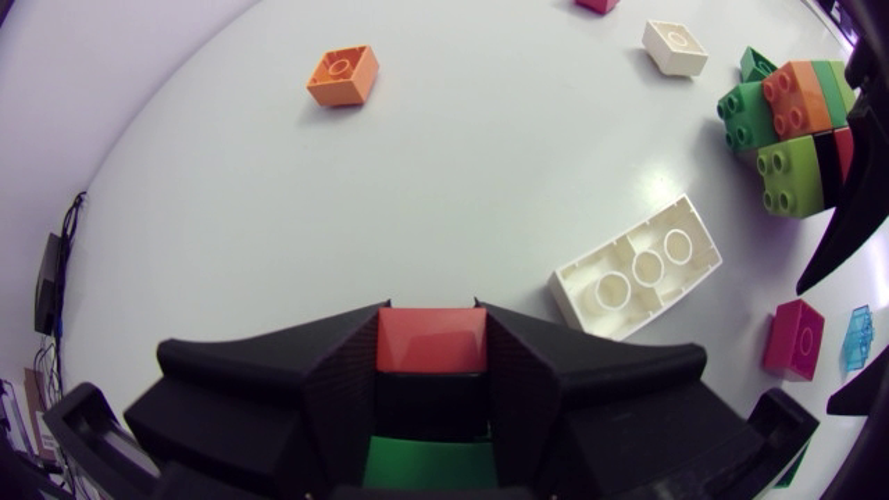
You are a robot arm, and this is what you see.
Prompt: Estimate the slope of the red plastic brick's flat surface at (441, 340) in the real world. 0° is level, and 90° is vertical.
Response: 10 deg

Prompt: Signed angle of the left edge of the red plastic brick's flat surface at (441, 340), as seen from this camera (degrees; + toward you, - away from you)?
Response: -1

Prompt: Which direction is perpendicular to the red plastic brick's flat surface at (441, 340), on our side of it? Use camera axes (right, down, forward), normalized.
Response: [-0.01, -0.23, -0.97]

